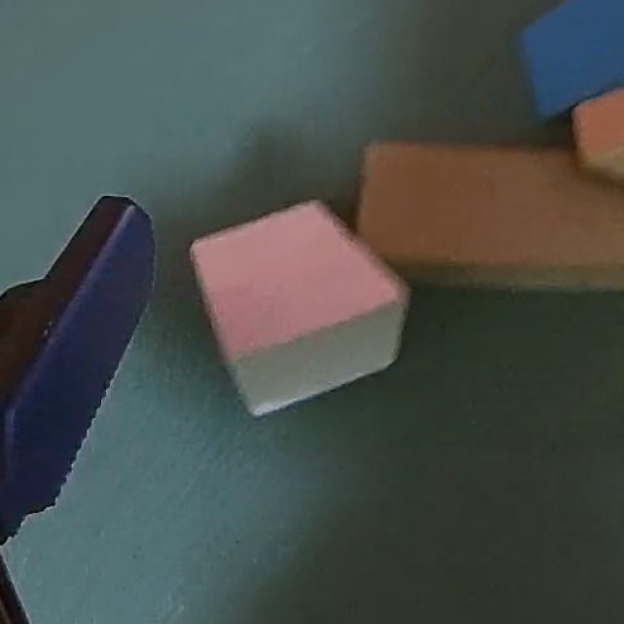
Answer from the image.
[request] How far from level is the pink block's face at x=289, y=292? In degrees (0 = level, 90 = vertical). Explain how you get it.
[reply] Normal (right, down, forward): [-0.09, -0.53, -0.84]
Up: [-0.06, -0.34, -0.94]
Result: 12 degrees.
